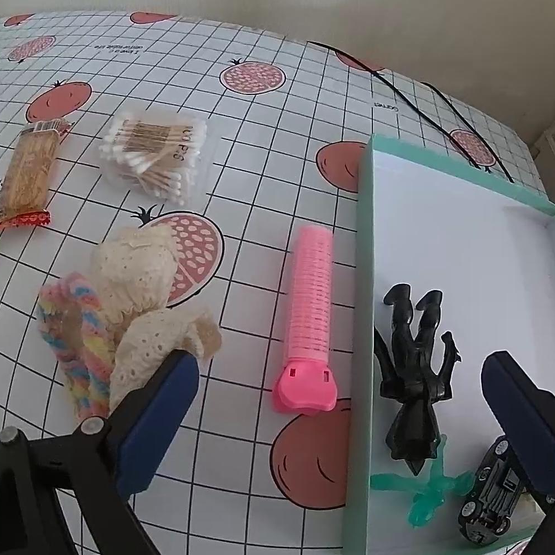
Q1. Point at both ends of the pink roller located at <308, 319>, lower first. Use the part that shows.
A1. <304, 413> and <315, 225>

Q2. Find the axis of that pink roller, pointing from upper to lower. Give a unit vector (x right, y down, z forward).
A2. (-0.11, 0.86, -0.50)

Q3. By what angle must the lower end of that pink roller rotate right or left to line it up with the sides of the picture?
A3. turn it right by 3°

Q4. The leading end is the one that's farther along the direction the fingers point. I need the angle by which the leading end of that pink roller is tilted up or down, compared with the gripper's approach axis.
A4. up by 41°

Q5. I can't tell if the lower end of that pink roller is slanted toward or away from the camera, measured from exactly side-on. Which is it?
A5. toward

